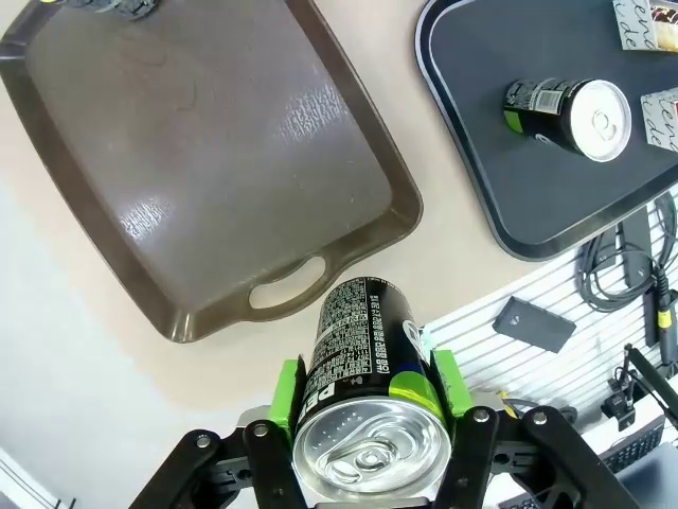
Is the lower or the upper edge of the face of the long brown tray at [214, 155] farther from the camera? The lower edge.
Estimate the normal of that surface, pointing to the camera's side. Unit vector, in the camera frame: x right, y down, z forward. [0.00, 0.41, -0.91]
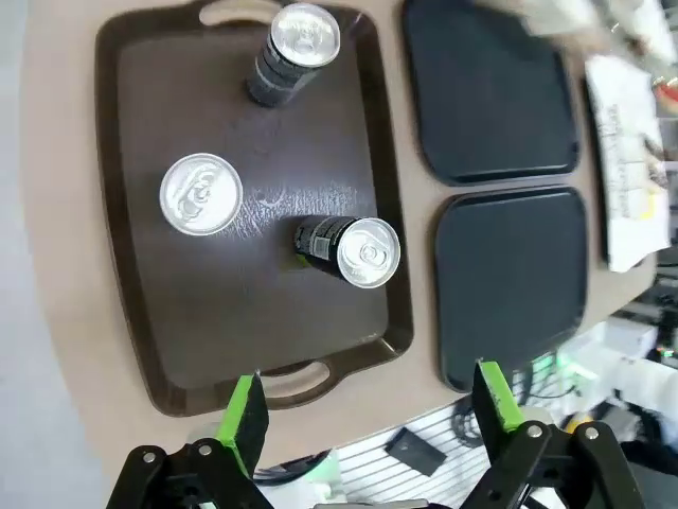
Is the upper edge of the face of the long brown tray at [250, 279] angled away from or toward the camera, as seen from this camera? Toward the camera.
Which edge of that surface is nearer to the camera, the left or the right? The left edge.
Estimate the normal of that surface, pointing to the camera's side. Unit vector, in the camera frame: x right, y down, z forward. [0.38, 0.11, -0.92]
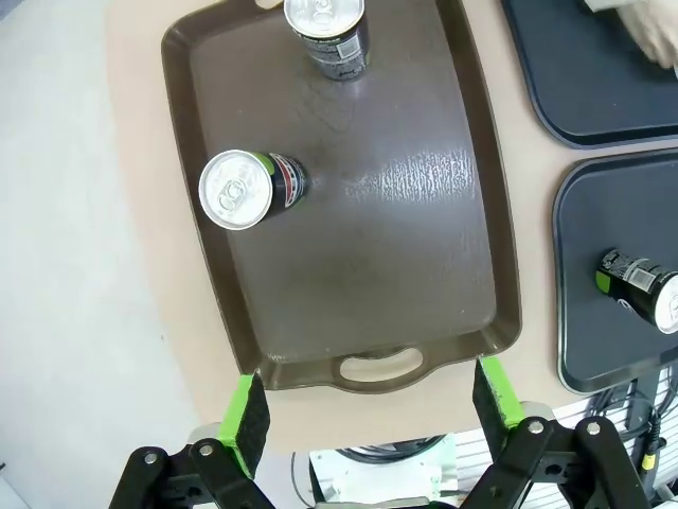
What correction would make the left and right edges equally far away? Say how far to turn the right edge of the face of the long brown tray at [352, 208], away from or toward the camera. Turn it away from the camera by 3°.
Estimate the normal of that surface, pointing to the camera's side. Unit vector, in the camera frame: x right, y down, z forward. [-0.09, 0.22, -0.97]
